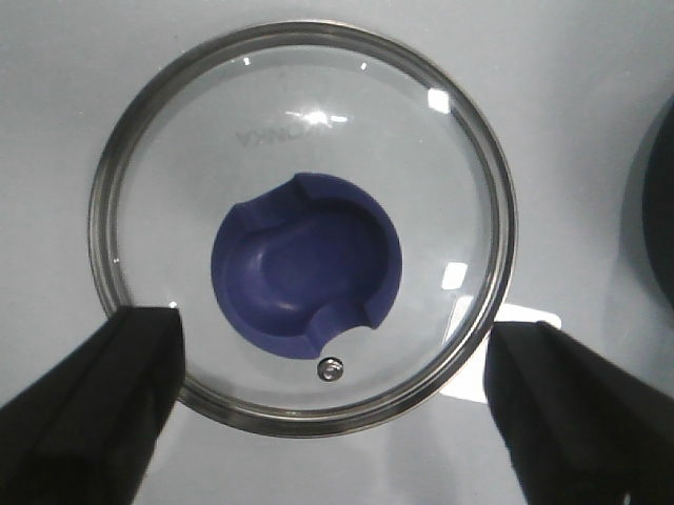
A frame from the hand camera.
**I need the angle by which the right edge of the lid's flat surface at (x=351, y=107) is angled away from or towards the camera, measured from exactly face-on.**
away by 4°

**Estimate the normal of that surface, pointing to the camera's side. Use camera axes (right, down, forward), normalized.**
x=0.04, y=0.17, z=-0.98

